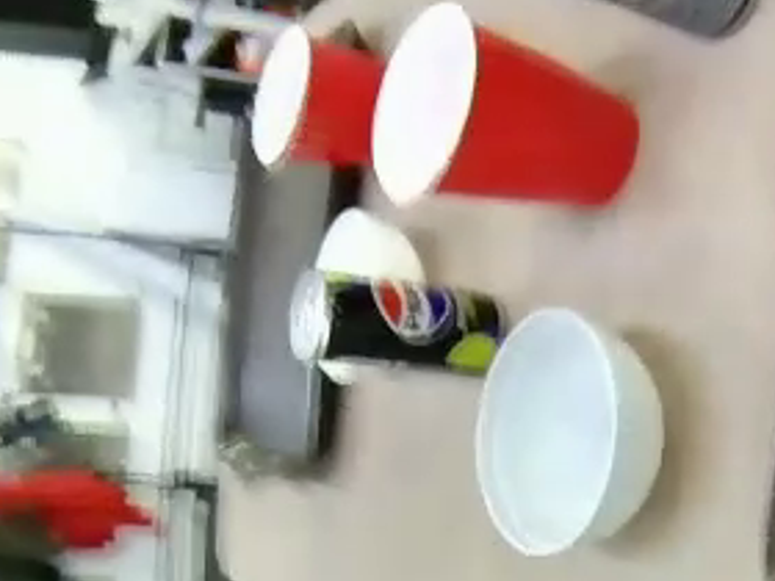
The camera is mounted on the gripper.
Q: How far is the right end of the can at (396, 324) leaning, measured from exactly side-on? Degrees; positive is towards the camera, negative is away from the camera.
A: -22
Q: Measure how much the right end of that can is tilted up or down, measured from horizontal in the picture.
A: Down by 6 degrees
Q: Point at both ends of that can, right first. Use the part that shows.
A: (501, 336) and (290, 315)
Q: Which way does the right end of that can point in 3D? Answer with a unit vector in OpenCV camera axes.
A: (0.93, 0.12, 0.35)
